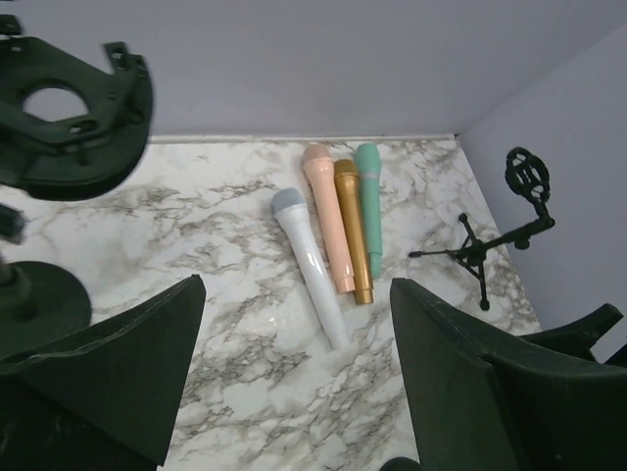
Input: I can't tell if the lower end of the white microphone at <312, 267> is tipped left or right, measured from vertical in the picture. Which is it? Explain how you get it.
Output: Ends: lower <342, 348>; upper <284, 189>
Result: right
